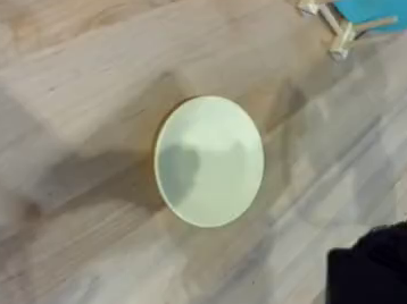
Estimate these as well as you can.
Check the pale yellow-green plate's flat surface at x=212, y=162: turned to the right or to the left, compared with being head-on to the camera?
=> right
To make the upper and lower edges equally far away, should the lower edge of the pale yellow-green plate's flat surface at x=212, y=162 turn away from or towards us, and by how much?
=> turn it towards us by 4°
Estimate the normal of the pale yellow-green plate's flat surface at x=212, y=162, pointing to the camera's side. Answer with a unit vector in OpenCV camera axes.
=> [0.57, 0.04, -0.82]
